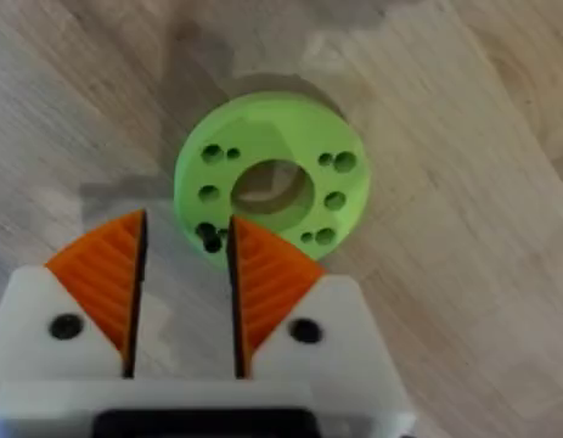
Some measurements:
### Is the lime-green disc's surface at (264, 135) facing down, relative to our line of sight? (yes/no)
Yes

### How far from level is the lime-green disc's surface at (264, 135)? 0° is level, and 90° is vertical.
1 deg

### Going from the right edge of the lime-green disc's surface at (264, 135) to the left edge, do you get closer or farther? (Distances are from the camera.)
Closer

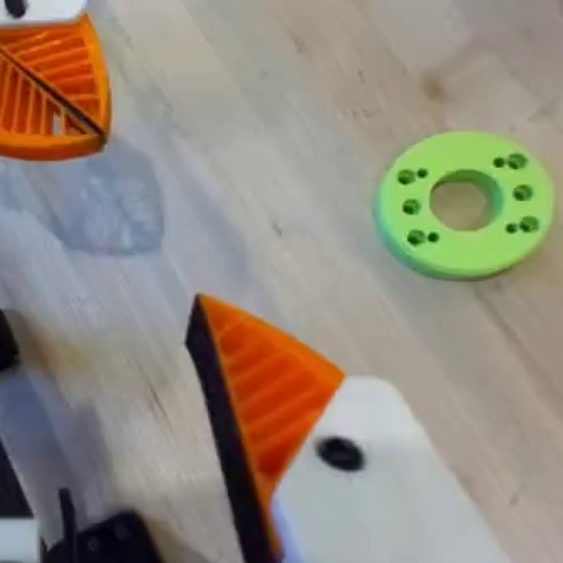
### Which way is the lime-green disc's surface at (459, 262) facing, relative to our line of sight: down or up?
Up

